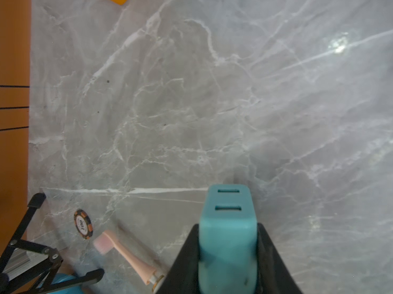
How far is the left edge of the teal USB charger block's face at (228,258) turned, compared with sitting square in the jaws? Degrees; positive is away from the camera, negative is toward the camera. -1
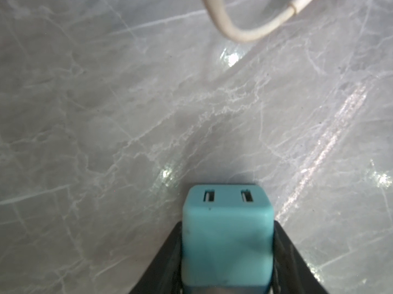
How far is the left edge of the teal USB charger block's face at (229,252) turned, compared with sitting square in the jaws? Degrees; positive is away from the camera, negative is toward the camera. -4
